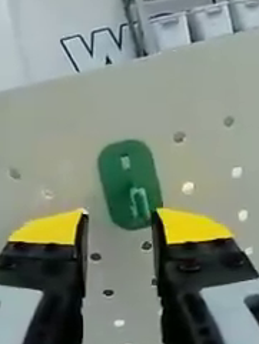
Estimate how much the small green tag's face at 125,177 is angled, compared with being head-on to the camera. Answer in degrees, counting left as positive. -4
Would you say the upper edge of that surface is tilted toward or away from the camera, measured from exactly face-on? toward the camera
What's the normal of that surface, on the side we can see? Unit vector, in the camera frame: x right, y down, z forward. x=0.07, y=0.26, z=-0.96
